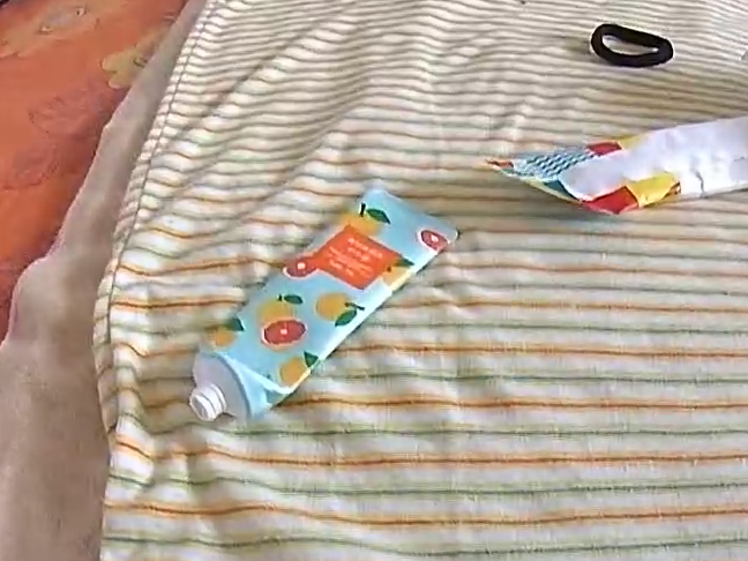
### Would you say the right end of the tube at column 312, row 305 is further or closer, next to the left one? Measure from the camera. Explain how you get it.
Ends: right column 434, row 201; left column 197, row 417
Axis, left to right (right, down, forward): (0.60, -0.54, 0.59)
Result: Further.

